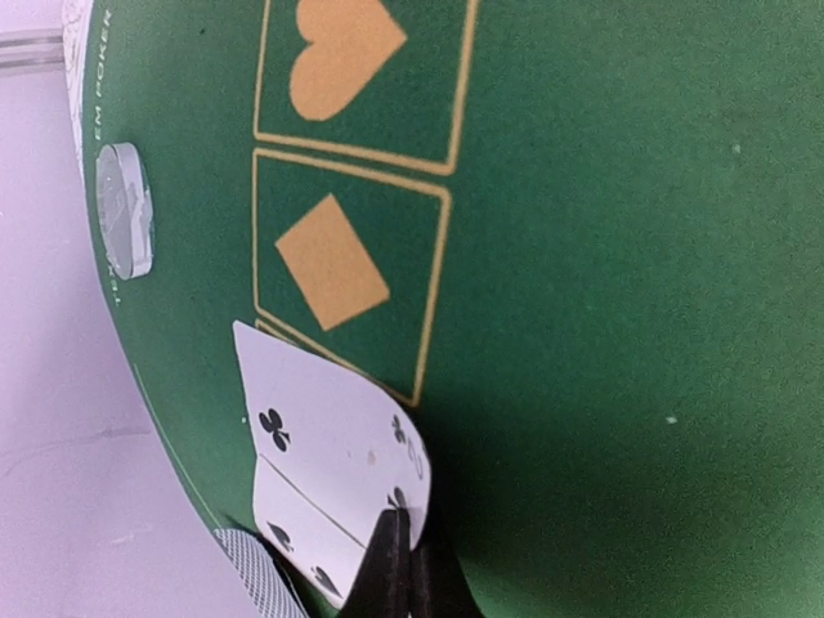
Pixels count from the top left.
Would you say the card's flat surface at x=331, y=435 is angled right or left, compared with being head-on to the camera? Left
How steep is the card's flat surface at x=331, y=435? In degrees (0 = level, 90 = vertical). 3 degrees
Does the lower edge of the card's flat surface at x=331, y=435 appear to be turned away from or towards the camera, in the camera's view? Away
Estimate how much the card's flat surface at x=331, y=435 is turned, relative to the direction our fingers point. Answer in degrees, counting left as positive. 40
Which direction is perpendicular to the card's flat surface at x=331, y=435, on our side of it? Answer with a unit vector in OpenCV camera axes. [-0.64, 0.23, -0.74]
